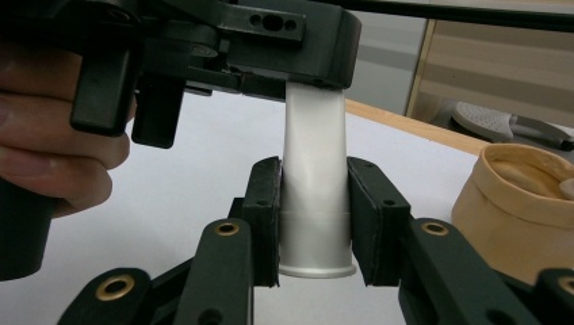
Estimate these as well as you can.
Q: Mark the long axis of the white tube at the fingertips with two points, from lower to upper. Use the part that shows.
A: (312,277) and (316,82)
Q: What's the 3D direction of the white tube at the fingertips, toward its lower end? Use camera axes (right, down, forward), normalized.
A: (-0.04, 0.99, -0.16)
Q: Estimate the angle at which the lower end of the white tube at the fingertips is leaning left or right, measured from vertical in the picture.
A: Left by 1°.
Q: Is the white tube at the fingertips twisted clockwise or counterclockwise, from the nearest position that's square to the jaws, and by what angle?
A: Clockwise by 2°.
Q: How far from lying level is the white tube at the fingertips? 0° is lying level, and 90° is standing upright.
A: 47°.
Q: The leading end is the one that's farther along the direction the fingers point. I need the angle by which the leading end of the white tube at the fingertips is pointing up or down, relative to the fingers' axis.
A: Up by 63°.
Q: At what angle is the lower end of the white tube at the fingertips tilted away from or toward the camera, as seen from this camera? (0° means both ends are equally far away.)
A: Toward the camera by 7°.
